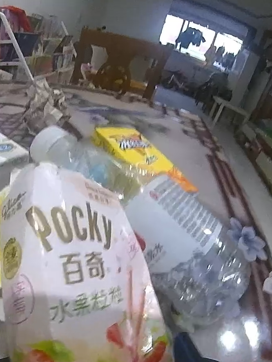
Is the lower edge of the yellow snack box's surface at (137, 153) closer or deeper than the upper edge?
Closer.
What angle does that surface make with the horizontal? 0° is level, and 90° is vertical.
2 deg.
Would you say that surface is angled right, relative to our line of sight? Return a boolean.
True
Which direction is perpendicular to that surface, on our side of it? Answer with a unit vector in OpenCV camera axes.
[0.29, -0.79, -0.54]
